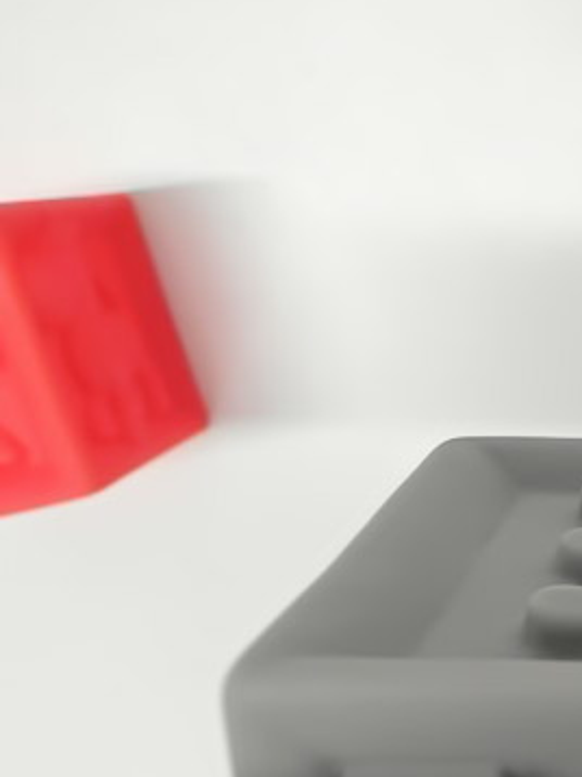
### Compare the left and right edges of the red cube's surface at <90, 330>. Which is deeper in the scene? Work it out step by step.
Normal (right, down, forward): [0.89, -0.22, -0.39]
Result: the right edge

